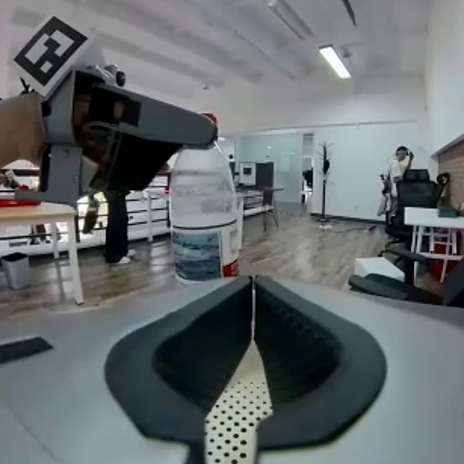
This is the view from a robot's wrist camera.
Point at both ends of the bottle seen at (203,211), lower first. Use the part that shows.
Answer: (205,282) and (203,142)
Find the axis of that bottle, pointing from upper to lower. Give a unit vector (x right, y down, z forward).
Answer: [0.03, 0.99, 0.11]
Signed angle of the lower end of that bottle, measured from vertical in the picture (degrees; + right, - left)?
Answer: 1
